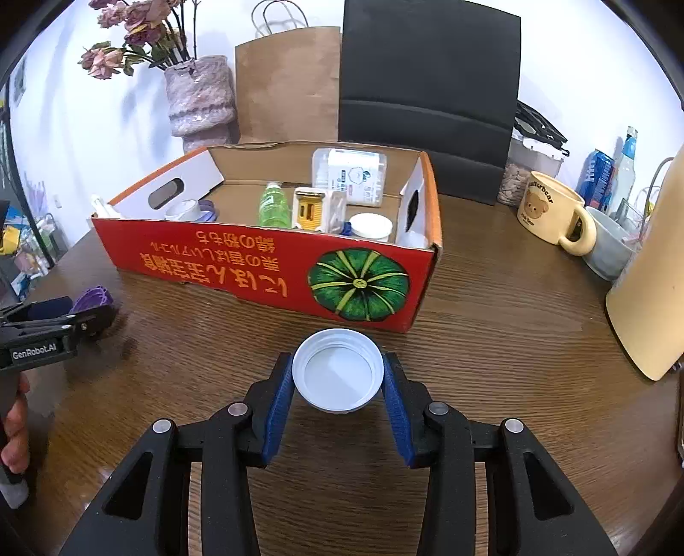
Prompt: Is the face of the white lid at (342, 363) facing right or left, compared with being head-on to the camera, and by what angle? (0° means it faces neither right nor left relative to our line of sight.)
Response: left by 1 degree

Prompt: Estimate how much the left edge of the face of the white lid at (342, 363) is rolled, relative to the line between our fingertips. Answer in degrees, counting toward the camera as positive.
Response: -1

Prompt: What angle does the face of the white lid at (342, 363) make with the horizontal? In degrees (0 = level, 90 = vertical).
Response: 5 degrees

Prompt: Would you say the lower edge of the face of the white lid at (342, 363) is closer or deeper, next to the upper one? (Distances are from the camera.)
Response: closer

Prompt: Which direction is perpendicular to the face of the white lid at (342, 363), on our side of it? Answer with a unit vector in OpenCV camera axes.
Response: (-0.01, -0.70, -0.72)

